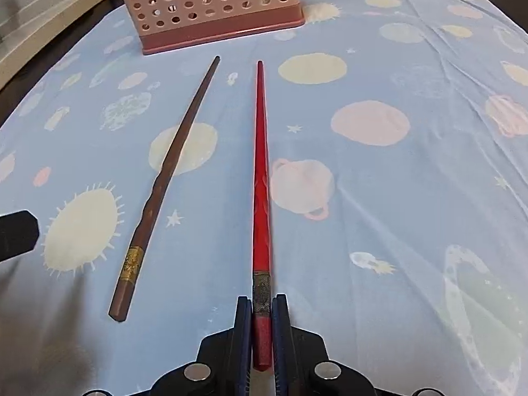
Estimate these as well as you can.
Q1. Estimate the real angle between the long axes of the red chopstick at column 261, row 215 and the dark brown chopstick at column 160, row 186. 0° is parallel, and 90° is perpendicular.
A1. 8°.

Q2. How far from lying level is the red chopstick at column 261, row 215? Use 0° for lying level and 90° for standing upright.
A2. 4°.

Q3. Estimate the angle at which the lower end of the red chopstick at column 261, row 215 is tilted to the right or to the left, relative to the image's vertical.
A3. 0°.

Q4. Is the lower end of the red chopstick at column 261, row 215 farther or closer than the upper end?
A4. Closer.

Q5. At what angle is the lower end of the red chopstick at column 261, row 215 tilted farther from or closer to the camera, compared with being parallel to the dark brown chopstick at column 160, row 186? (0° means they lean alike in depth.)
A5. Closer by 4°.

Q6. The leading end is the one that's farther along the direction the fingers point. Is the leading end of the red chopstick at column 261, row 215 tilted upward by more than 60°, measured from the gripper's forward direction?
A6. No.

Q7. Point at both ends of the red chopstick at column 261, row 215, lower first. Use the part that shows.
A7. column 262, row 371 and column 260, row 61

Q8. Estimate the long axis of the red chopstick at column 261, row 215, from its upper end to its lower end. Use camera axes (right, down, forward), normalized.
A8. (0.01, 0.74, -0.68)

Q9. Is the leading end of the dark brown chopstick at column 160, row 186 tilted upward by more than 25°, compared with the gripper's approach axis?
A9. Yes.

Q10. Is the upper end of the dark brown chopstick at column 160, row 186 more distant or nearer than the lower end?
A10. More distant.

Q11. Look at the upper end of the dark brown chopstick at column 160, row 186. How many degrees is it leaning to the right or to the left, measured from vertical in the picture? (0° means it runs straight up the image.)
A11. Right by 21°.

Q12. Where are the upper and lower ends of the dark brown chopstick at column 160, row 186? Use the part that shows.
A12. column 219, row 56 and column 115, row 320

